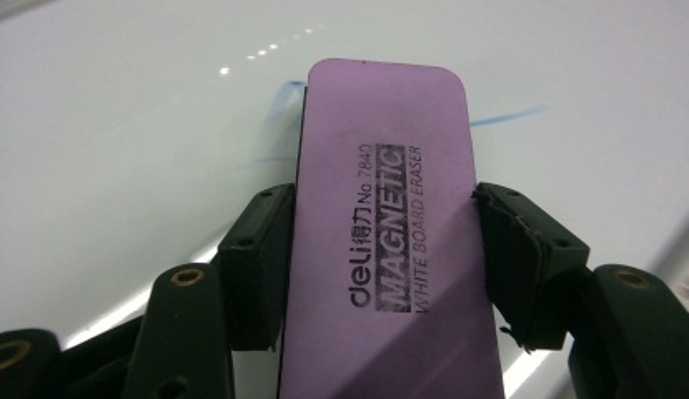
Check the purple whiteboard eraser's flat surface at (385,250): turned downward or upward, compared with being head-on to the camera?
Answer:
Upward
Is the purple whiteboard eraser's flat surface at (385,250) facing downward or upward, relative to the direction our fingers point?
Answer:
Upward
